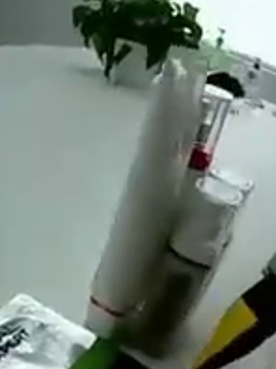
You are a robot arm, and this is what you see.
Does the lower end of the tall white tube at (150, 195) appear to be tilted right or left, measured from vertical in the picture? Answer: Left.
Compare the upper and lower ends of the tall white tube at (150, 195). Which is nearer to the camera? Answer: Upper.
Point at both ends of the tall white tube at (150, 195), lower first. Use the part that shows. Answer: (104, 335) and (188, 53)
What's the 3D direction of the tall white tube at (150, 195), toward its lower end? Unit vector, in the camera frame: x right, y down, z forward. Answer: (-0.25, 0.87, 0.43)
